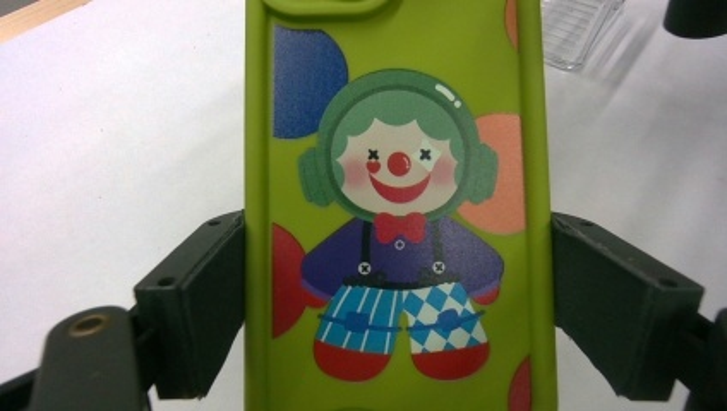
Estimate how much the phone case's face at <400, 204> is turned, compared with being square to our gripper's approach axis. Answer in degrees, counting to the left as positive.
0
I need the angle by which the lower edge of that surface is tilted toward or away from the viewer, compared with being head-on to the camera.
3° toward
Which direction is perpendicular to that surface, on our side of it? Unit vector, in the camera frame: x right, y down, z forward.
[0.00, -0.05, -1.00]
